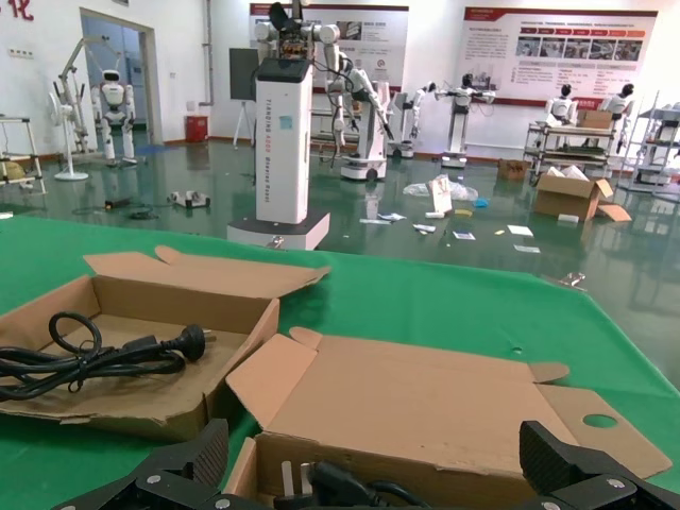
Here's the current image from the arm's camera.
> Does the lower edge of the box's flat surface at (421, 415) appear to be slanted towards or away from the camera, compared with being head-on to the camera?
Towards the camera.
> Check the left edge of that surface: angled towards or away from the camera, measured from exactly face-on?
Towards the camera.
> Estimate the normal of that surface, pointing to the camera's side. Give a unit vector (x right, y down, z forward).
(0.08, -0.99, -0.15)
